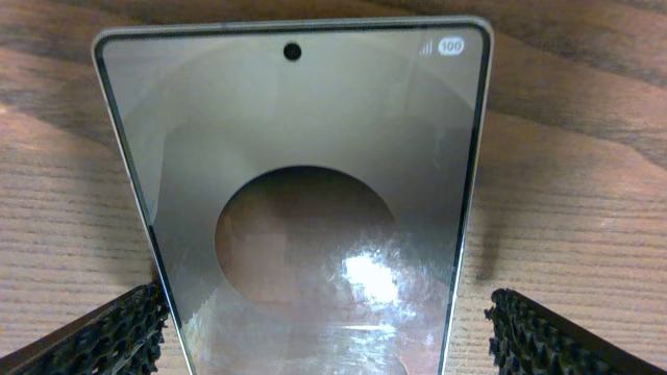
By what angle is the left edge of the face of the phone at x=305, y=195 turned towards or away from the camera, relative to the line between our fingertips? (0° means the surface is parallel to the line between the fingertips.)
towards by 3°

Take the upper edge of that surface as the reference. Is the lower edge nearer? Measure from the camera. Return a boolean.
false

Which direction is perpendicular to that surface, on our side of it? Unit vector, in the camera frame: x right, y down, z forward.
(0.04, 0.40, -0.92)

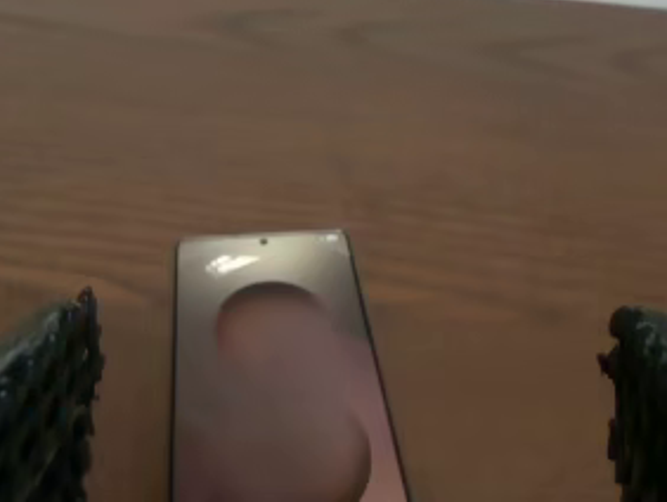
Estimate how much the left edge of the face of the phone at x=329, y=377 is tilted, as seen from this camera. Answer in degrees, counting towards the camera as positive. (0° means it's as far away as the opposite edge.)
11

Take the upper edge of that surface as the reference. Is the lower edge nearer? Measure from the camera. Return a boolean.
true

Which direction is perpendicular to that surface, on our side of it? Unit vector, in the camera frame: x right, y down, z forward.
(0.16, -0.68, -0.71)

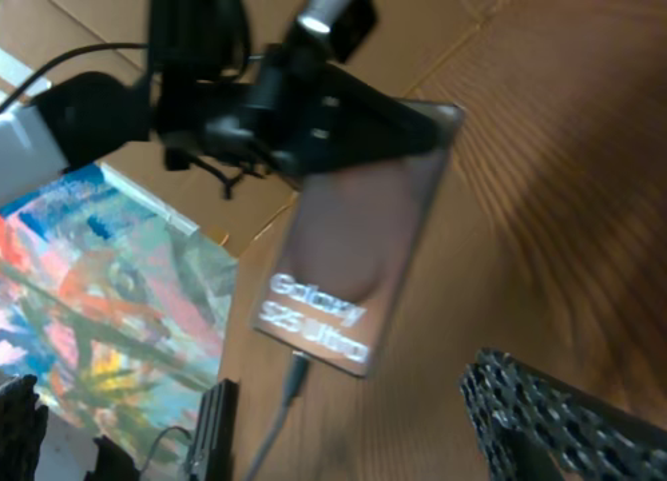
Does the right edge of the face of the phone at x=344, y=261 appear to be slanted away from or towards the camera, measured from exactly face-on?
towards

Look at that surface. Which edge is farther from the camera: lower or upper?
upper

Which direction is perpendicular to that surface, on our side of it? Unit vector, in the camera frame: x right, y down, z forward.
(-0.24, -0.23, -0.94)

